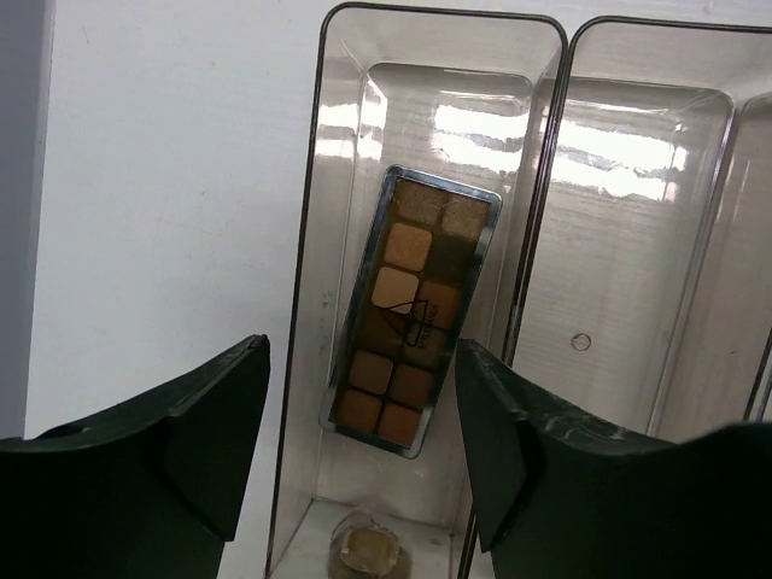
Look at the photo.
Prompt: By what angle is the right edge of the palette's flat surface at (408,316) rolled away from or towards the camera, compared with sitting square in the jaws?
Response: Towards the camera by 10 degrees.

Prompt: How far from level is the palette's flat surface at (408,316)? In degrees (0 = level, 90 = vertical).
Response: 0 degrees.

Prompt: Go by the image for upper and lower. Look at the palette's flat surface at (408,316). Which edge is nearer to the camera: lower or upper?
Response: The upper edge.

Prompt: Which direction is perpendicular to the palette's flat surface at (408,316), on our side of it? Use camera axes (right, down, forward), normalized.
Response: x=-0.16, y=0.16, z=-0.97

